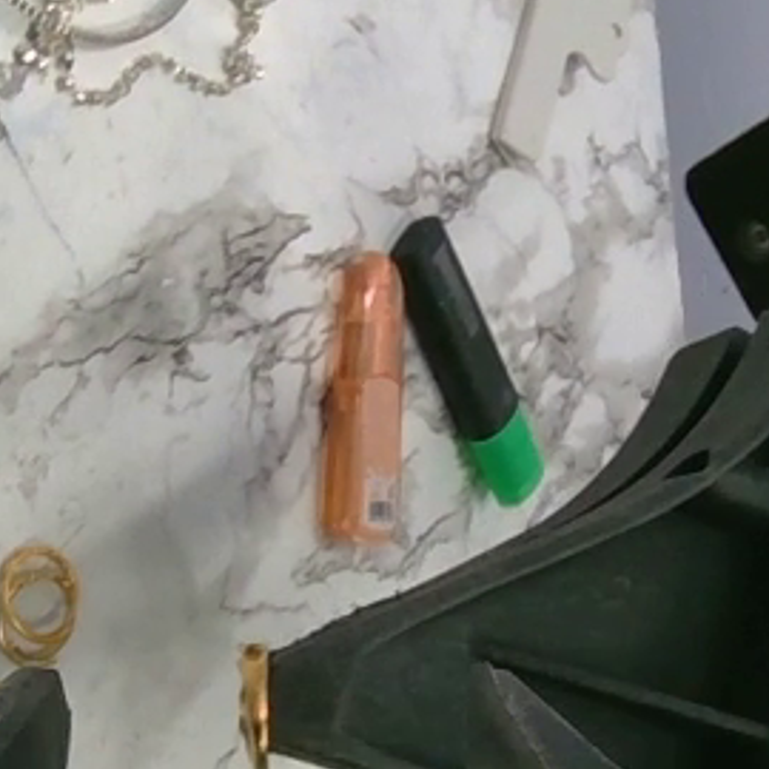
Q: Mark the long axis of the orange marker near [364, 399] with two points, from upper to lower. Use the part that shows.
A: [372, 254] and [356, 541]
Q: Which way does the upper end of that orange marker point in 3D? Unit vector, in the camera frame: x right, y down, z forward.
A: [0.05, -0.98, 0.16]
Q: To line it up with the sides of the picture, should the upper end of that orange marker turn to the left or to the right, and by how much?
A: Turn it left by 3 degrees.
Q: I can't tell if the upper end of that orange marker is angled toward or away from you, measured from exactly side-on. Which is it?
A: Away.
